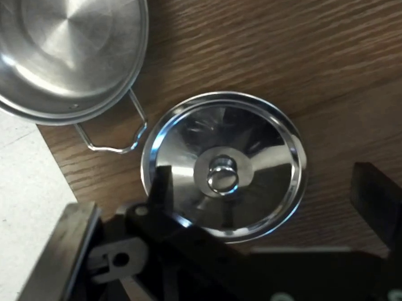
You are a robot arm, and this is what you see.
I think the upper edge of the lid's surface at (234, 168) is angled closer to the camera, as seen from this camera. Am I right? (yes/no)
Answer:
yes
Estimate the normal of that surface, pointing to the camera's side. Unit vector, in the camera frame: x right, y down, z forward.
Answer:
x=-0.09, y=0.34, z=-0.94
